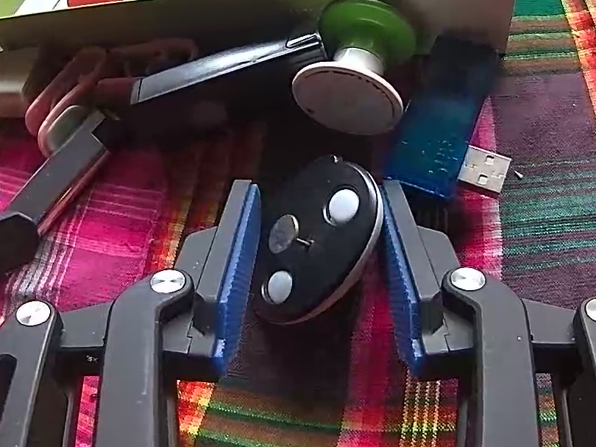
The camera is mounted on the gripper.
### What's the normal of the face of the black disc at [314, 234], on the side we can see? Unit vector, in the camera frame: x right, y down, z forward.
(-0.64, -0.36, -0.68)

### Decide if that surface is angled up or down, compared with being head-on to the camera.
Up.

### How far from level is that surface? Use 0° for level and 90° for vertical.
27°.

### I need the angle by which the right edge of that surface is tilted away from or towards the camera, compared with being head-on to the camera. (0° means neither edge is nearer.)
41° towards the camera.

